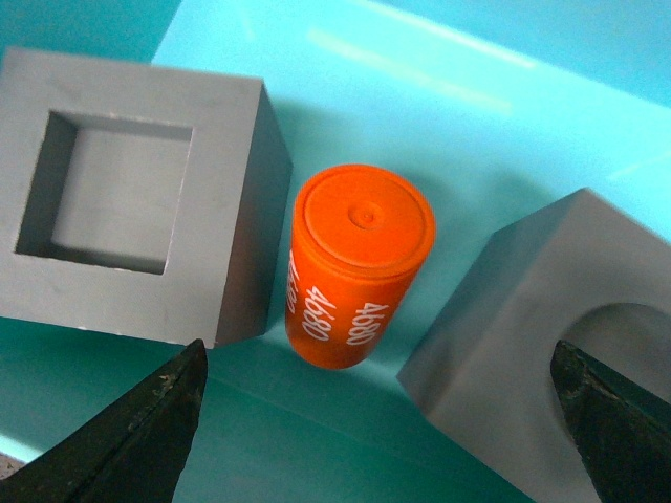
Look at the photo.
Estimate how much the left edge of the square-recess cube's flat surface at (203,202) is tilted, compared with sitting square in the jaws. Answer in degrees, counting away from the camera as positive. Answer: 1
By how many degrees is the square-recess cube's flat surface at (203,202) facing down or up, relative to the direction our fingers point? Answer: 38 deg up
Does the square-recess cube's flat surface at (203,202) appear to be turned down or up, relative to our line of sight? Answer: up
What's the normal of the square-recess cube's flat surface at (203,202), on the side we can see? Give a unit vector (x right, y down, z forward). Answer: x=-0.01, y=-0.14, z=-0.99
